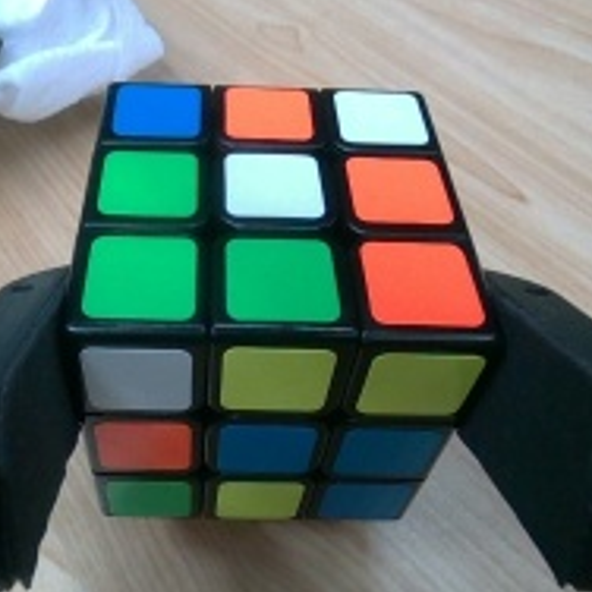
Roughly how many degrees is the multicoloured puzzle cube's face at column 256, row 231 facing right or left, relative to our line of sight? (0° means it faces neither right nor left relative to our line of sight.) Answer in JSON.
{"direction": "right", "degrees": 7}
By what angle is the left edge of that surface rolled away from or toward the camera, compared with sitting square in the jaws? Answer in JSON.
{"direction": "toward", "degrees": 1}
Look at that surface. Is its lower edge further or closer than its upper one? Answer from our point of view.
closer
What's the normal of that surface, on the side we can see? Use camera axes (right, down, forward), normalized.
[0.15, -0.58, -0.80]
